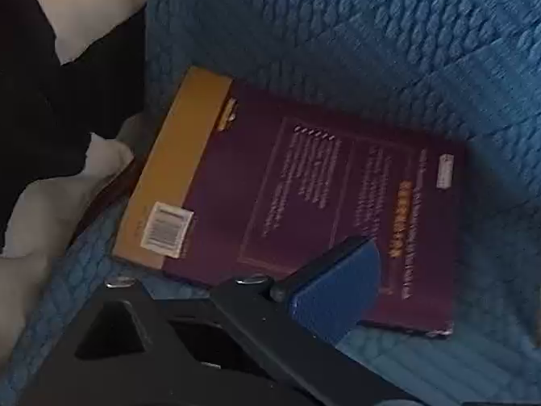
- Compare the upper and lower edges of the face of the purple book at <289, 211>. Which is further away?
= Upper
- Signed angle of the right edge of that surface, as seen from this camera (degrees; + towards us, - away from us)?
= 4
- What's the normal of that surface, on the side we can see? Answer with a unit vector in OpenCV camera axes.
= [-0.08, -0.47, -0.88]
